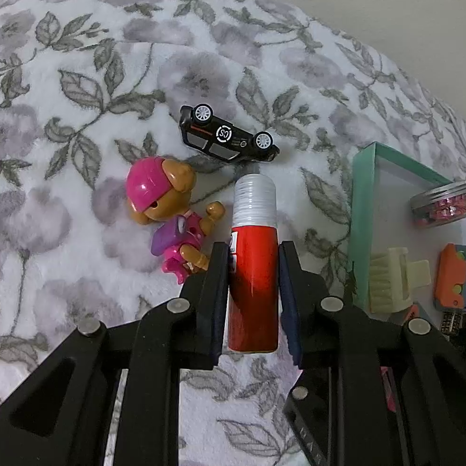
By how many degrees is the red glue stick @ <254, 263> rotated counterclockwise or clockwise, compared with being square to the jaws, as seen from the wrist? 2 deg clockwise
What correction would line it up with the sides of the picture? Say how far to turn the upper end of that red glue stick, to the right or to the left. turn it 1 deg to the left
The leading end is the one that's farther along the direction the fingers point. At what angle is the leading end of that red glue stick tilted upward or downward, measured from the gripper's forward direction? 51 deg upward
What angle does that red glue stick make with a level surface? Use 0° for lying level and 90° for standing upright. 1 deg
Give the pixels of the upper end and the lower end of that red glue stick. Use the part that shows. <255, 174> and <252, 352>
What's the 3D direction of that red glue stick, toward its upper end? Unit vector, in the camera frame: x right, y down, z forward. (0.04, -0.98, 0.21)
